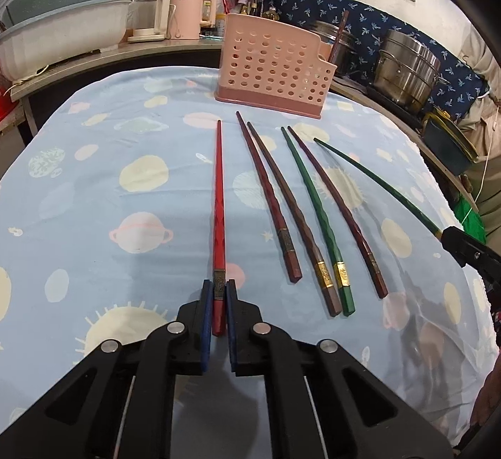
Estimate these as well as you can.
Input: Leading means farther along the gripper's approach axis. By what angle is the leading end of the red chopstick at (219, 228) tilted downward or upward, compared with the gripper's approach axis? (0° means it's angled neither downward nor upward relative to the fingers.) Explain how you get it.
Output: Ends: upper (219, 120); lower (218, 335)
Axis, lower to upper (right, down, forward): [-0.09, -0.80, 0.60]
Fingers: [-0.15, -0.27, 0.95]
Result: 37 deg up
